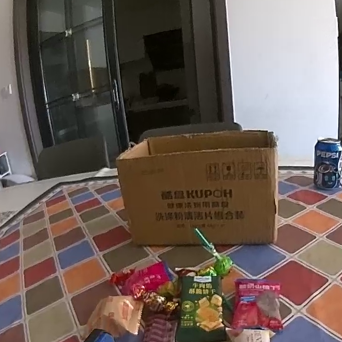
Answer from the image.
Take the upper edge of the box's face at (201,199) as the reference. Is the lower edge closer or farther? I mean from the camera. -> farther
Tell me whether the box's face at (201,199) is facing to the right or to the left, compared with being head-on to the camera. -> left
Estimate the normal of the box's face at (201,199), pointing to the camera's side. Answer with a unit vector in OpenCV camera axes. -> x=-0.27, y=0.33, z=-0.90
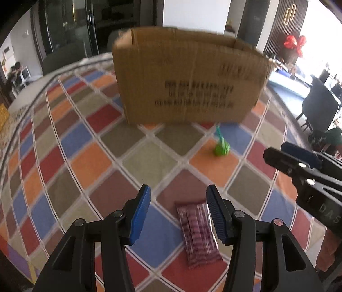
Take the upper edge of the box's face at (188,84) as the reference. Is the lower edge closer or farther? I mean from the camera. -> farther
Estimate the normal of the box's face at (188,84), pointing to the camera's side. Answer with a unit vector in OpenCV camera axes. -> x=0.06, y=0.85, z=-0.53
